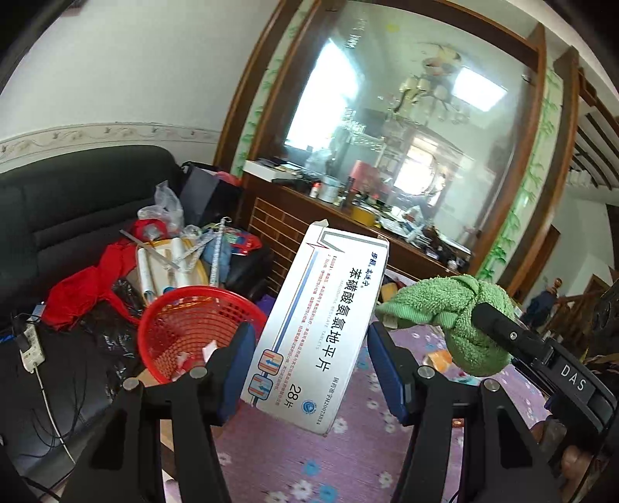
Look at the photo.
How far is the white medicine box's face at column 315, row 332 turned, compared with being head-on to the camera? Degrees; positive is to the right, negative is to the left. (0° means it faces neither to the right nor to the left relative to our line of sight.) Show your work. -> Normal (right, down, forward): [-0.15, -0.51, -0.85]
Result: -8
